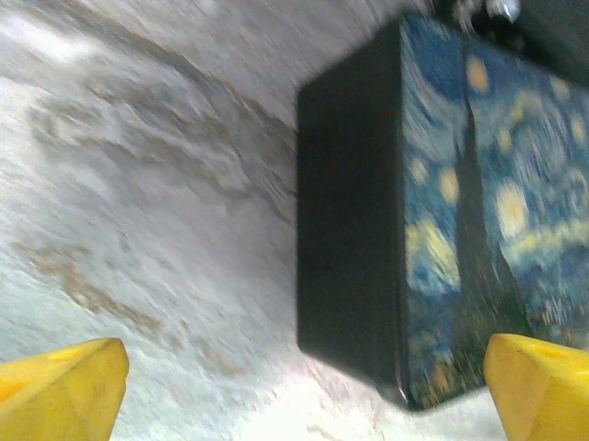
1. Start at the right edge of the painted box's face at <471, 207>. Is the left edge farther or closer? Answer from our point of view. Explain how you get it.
Normal (right, down, forward): (0.50, -0.04, -0.86)
Result: closer
